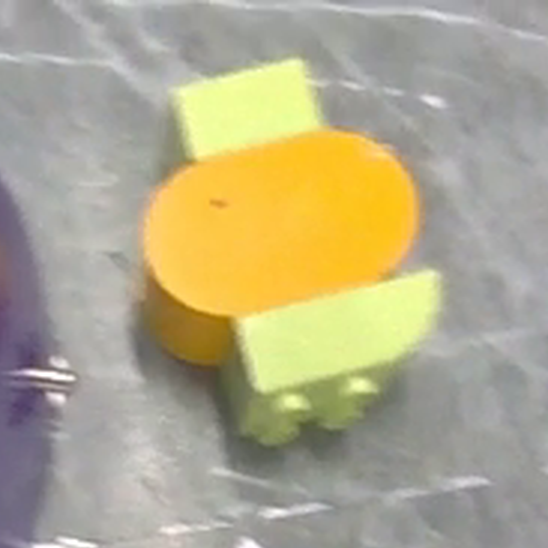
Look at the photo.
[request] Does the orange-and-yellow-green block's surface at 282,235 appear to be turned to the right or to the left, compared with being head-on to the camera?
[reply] To the right
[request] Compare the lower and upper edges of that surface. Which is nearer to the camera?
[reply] The lower edge
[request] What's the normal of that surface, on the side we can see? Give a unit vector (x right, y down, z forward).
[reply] x=0.13, y=-0.40, z=-0.91
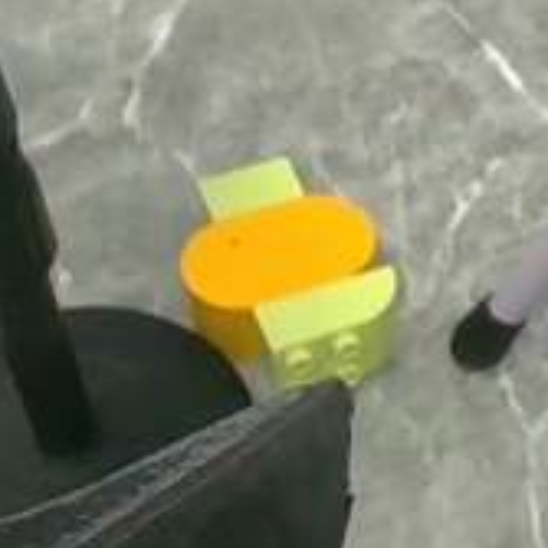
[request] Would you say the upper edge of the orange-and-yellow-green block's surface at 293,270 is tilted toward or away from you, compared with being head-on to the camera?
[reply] Away from me
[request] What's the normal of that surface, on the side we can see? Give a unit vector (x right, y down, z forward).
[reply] x=-0.08, y=-0.59, z=-0.80
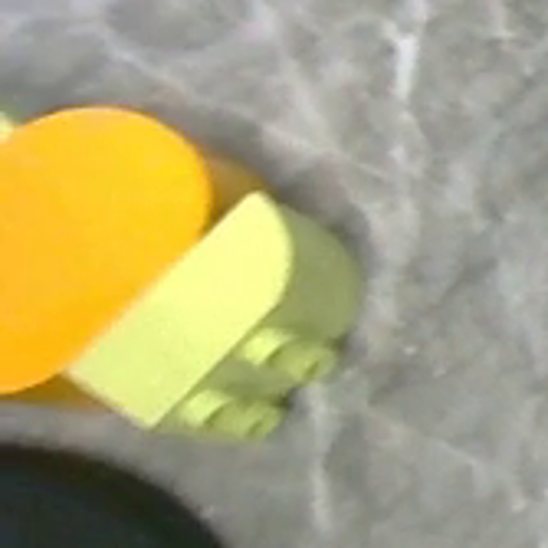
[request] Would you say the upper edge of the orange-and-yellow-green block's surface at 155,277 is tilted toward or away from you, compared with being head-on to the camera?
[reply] Away from me
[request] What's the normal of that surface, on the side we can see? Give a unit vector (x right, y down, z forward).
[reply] x=-0.40, y=-0.21, z=-0.89
